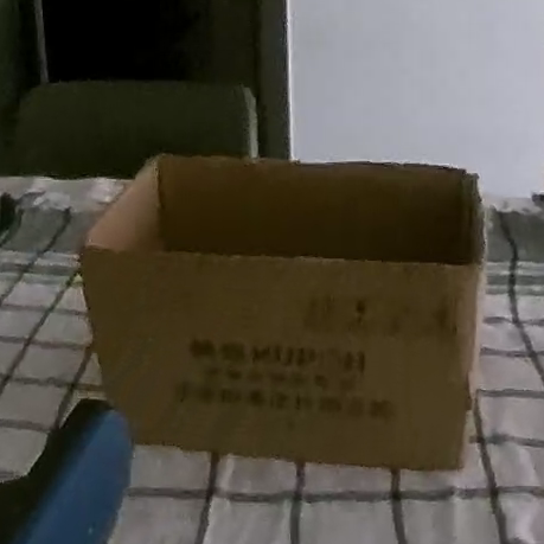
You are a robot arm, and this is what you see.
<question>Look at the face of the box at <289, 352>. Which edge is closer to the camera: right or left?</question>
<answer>the right edge</answer>
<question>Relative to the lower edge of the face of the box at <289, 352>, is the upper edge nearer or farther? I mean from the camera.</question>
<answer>nearer</answer>
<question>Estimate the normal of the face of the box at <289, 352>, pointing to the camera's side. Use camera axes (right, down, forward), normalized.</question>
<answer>(-0.21, 0.50, -0.84)</answer>
